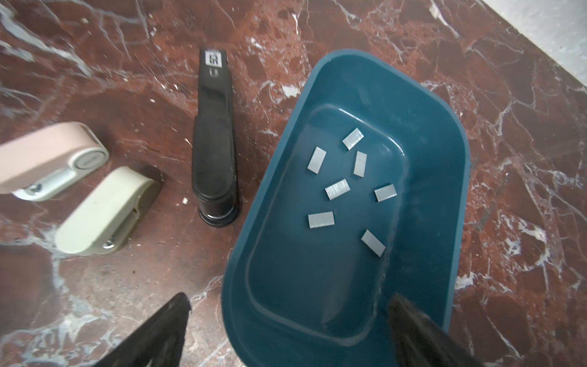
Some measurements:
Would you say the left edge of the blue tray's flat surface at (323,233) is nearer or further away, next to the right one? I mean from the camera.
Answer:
Nearer
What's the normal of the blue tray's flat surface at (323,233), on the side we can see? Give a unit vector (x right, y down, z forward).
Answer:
[0.25, -0.21, -0.94]
